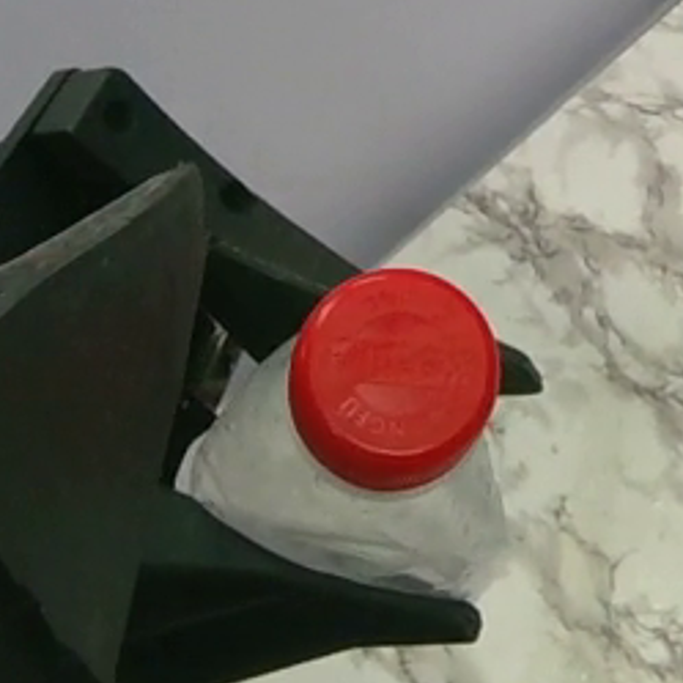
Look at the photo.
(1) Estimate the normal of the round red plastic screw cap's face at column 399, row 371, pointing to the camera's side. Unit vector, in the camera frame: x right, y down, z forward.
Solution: (0.07, -0.27, -0.96)
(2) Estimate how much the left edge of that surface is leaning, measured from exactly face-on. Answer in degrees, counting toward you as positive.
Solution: 7
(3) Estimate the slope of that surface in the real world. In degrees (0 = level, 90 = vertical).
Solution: 34°
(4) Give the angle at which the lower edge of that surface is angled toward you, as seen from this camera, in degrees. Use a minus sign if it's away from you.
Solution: 14
